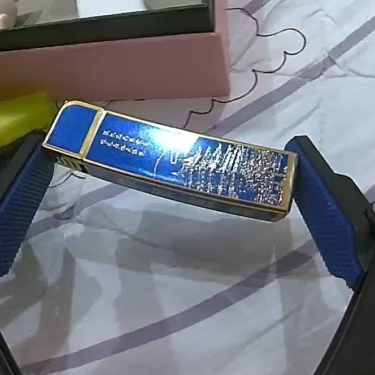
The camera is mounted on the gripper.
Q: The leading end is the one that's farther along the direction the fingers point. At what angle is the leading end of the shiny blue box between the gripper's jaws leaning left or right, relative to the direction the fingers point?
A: 75 deg left
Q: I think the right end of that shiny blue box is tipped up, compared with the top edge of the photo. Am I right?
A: no
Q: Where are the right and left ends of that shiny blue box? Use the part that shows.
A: (293, 192) and (48, 126)
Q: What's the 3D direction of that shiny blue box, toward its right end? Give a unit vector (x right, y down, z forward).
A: (0.96, 0.26, -0.06)
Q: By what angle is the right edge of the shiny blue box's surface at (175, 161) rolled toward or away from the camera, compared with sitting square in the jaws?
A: 3 deg toward the camera
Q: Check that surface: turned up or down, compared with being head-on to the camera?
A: up
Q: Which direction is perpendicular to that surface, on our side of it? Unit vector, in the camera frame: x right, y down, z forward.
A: (0.01, -0.23, -0.97)
